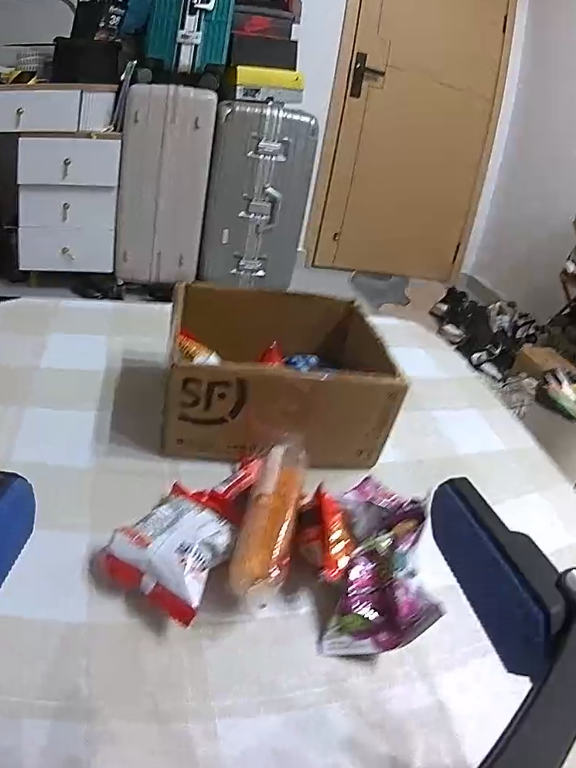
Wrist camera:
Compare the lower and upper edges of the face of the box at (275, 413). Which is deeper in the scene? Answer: Lower
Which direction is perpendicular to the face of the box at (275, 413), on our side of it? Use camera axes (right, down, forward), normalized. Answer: (0.12, 0.53, -0.84)
